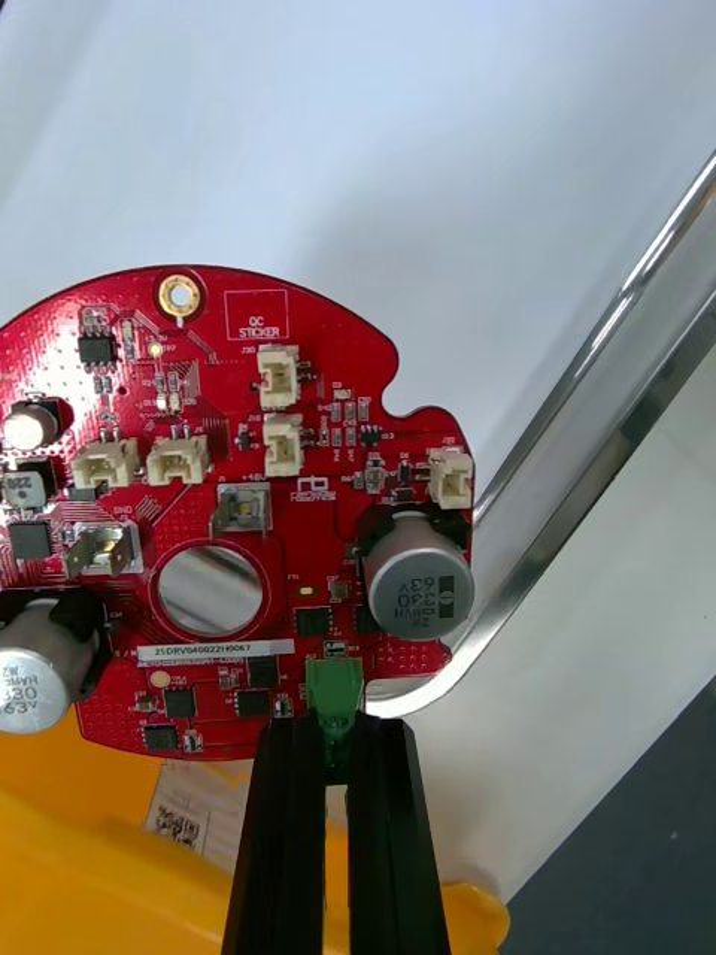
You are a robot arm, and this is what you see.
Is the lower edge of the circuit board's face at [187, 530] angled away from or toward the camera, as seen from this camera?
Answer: away
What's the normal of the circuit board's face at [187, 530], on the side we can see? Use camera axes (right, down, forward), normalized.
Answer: x=0.10, y=0.31, z=-0.95
